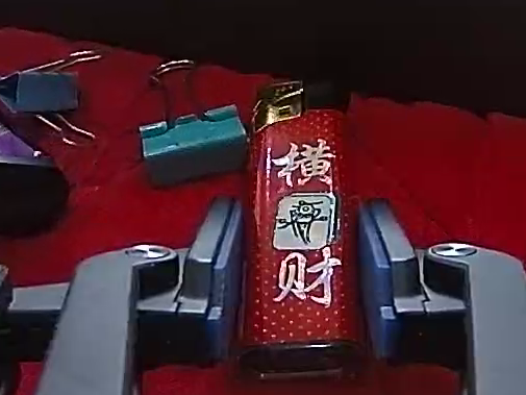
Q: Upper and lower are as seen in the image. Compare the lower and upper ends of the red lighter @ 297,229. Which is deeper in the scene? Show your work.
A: Ends: lower 298,376; upper 297,82
Axis, upper to lower (right, down, forward): [-0.03, 0.70, -0.72]
Result: upper
